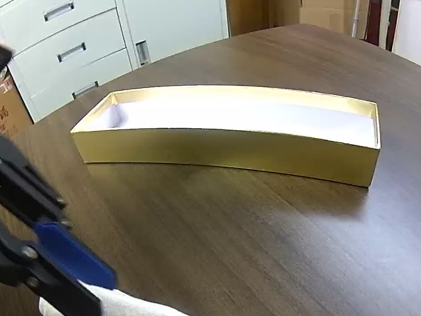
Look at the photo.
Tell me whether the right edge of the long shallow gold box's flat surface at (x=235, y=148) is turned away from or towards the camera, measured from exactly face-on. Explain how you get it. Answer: Normal (right, down, forward): x=-0.32, y=0.60, z=-0.73
Result: Towards
